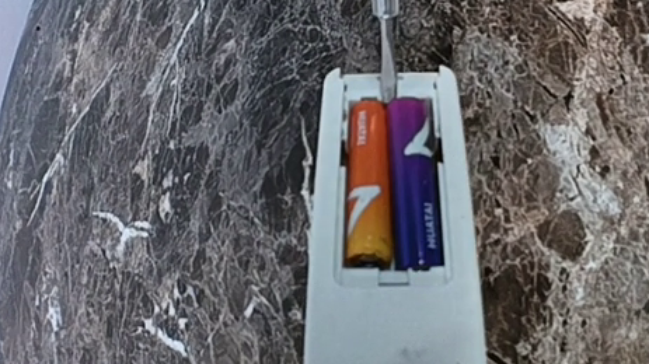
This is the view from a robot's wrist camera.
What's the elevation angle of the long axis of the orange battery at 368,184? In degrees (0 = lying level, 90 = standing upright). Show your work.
Ends: upper 366,101; lower 369,268
Axis, lower to upper (right, down, forward): x=0.03, y=-0.85, z=0.53
Up: x=-0.55, y=-0.17, z=-0.82
Result: 18 degrees
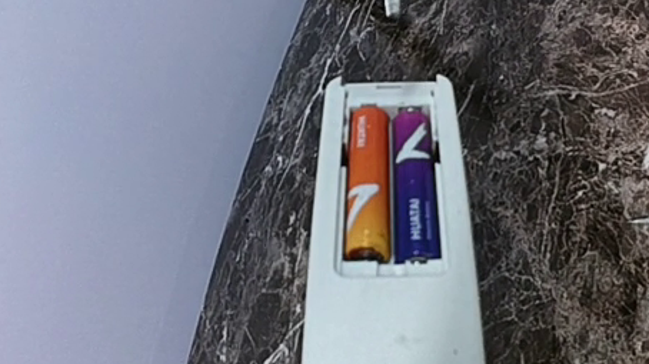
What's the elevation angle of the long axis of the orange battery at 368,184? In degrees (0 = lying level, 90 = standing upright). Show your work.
Ends: lower 369,261; upper 367,107
Axis, upper to lower (right, down, forward): x=-0.05, y=0.79, z=-0.61
Up: x=-0.77, y=-0.40, z=-0.50
Result: 1 degree
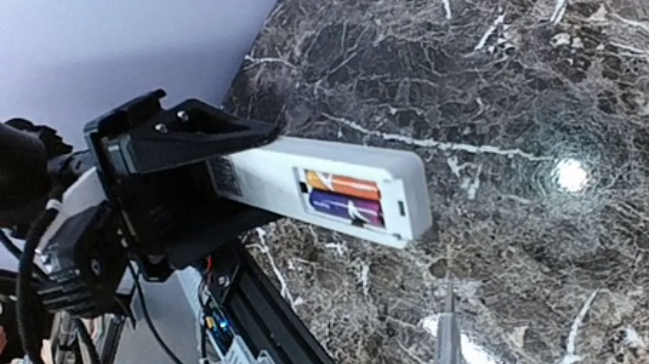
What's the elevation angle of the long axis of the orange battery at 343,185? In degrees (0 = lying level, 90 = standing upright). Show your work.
Ends: left 305,178; right 380,192
Axis, right to left (right, down, forward): x=-0.70, y=-0.14, z=0.70
Up: x=-0.74, y=-0.27, z=-0.61
Result: 7 degrees
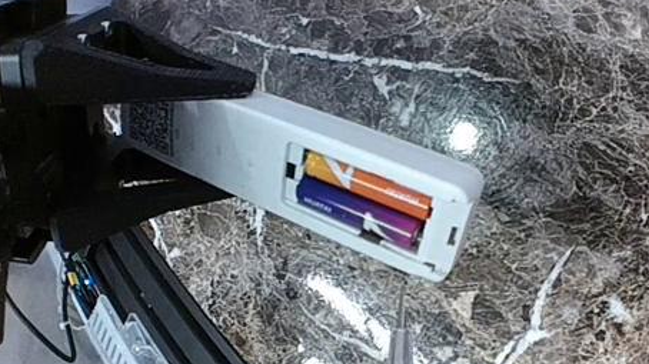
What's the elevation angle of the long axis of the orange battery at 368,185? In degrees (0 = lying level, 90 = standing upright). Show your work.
Ends: left 304,161; right 431,210
Axis, right to left (right, down, forward): x=-0.86, y=-0.34, z=0.39
Up: x=-0.56, y=-0.23, z=-0.80
Result: 14 degrees
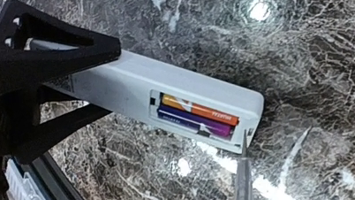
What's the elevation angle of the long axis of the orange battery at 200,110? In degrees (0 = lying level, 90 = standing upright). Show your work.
Ends: right 238,122; left 162,98
Axis, left to right (right, down, forward): x=0.94, y=0.30, z=-0.14
Up: x=-0.59, y=-0.02, z=-0.81
Result: 26 degrees
